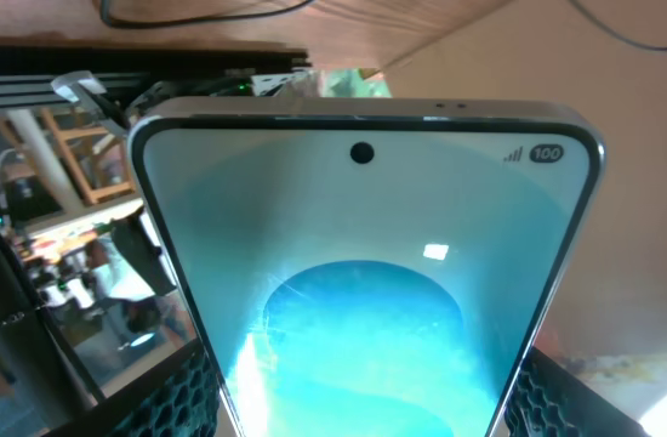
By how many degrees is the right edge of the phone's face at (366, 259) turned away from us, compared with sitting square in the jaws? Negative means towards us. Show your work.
Normal (right, down, forward): [-0.10, 0.53, -0.84]
Line between the fingertips: [1.00, 0.01, -0.08]
Result: -2
